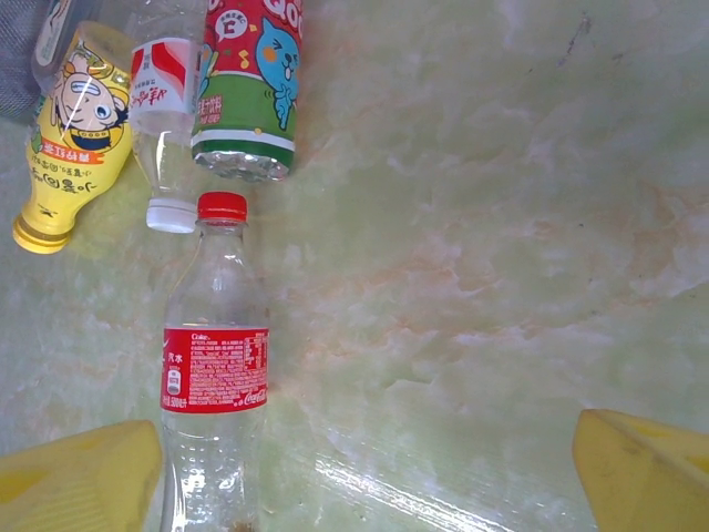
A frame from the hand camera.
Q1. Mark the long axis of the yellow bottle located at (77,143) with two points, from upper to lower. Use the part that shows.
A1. (114,30) and (41,253)

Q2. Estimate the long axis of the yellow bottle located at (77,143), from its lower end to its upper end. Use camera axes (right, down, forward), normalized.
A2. [0.58, -0.63, -0.51]

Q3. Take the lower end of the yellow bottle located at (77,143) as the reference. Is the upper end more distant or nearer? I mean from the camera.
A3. Nearer

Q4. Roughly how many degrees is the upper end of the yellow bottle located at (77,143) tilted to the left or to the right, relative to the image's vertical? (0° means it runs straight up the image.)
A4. 18° to the right

